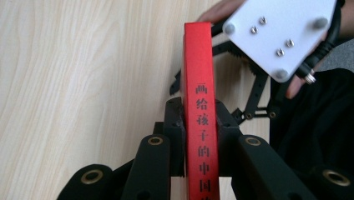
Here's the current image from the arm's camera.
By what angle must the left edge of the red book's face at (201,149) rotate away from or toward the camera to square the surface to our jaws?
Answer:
Turn it 1° away from the camera
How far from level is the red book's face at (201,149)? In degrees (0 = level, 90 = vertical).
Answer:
4°
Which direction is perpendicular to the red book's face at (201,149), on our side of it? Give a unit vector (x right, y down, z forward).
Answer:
(0.02, -0.18, -0.98)
